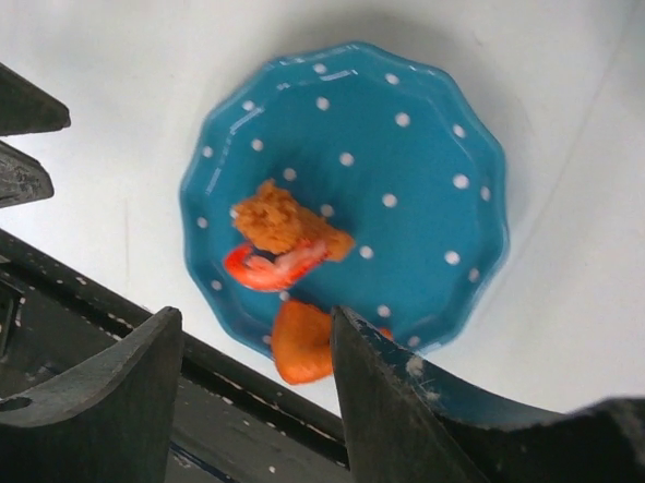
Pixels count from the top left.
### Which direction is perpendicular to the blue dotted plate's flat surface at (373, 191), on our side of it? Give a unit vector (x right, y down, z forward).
[-0.25, 0.10, -0.96]

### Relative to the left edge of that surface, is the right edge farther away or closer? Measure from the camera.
closer

